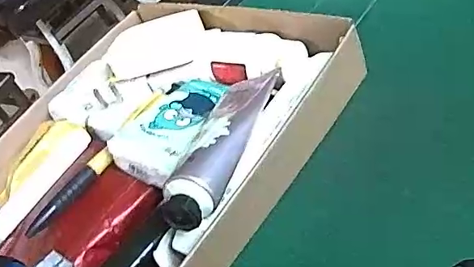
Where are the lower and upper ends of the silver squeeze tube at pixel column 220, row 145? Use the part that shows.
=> column 173, row 227 and column 266, row 62
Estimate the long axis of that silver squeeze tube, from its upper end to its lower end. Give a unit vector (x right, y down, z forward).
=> (-0.33, 0.61, -0.72)
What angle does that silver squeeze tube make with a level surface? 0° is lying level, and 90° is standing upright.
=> 9 deg
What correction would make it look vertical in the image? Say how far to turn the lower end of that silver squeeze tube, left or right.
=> turn it 29 deg right
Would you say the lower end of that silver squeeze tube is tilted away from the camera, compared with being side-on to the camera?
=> no
